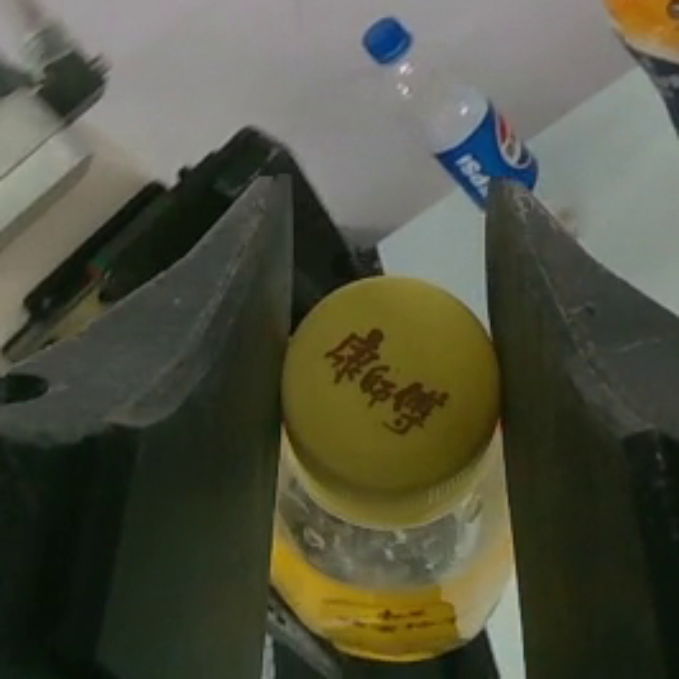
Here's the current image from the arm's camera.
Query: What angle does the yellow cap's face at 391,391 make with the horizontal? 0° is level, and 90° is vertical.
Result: 37°.
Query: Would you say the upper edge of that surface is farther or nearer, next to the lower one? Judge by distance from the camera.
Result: Farther.
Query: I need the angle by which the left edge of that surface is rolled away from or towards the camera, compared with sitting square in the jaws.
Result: Away from the camera by 1°.
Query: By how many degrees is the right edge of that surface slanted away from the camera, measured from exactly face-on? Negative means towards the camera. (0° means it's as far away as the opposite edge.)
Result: -2
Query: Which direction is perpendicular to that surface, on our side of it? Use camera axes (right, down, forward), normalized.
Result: (-0.08, -0.33, -0.94)
